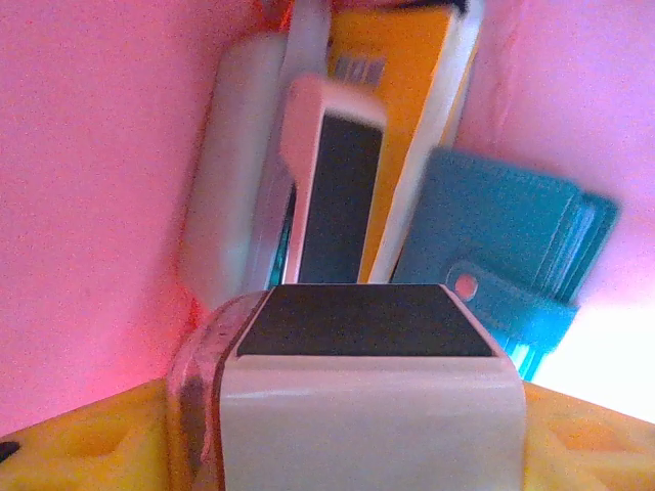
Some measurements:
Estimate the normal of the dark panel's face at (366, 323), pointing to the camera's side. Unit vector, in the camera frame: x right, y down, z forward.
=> x=-0.01, y=-0.97, z=-0.24
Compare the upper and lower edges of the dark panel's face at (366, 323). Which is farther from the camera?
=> The upper edge.
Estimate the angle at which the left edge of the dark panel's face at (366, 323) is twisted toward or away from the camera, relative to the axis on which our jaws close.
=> Toward the camera by 1 degree.
